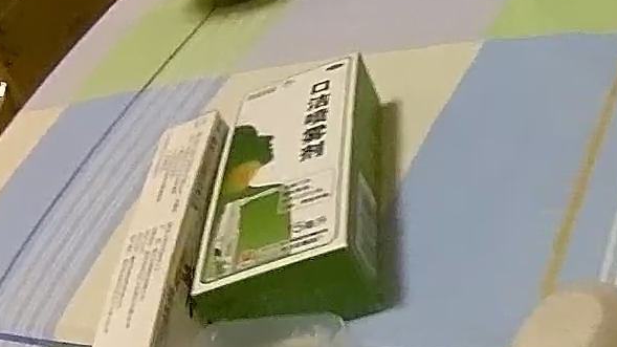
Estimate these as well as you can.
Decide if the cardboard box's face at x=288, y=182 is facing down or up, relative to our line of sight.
Up.

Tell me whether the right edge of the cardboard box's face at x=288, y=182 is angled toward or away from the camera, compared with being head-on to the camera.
Toward.

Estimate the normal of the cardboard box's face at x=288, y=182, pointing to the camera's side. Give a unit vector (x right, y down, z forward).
[-0.41, -0.72, -0.55]

